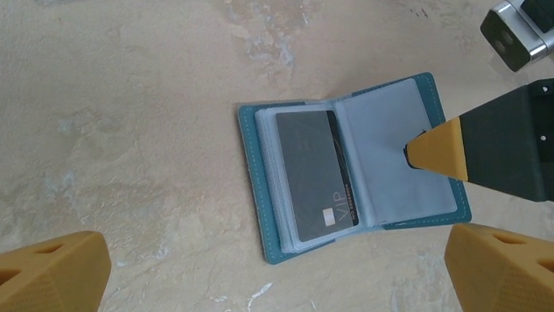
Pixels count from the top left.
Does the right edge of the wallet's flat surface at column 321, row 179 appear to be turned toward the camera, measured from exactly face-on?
No
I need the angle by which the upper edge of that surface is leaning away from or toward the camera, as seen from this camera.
9° away from the camera
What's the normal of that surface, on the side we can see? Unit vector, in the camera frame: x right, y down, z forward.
(0.50, -0.17, -0.85)
